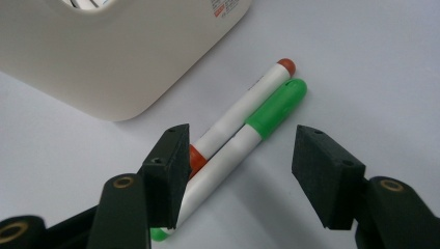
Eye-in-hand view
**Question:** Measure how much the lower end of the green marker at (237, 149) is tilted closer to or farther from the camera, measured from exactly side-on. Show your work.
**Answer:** Ends: lower (170, 219); upper (302, 80)
Axis, upper to lower (right, down, forward): [-0.70, 0.71, -0.13]
Result: 7° closer to the camera

